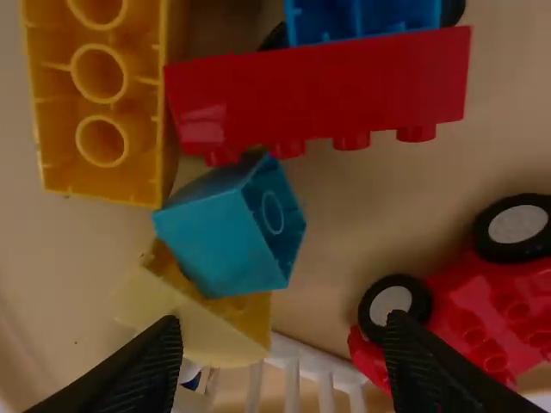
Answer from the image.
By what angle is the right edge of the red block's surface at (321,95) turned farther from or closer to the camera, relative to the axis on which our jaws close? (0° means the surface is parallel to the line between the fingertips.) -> 0 deg
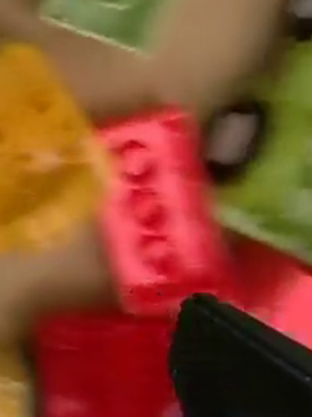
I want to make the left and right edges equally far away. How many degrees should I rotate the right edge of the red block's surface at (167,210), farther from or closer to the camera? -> turn it closer to the camera by 7 deg
